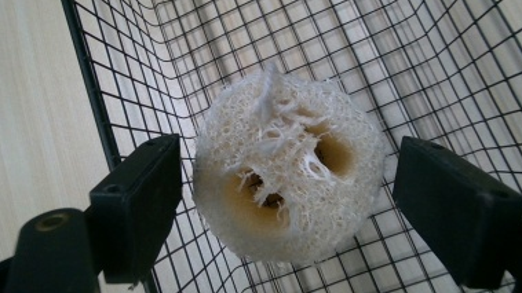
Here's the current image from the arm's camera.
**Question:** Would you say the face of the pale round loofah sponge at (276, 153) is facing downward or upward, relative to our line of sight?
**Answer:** down

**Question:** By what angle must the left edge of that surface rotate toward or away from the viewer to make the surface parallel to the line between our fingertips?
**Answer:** turn it toward the viewer by 3 degrees

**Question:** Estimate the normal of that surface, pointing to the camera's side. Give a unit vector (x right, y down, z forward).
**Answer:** x=-0.04, y=0.19, z=-0.98

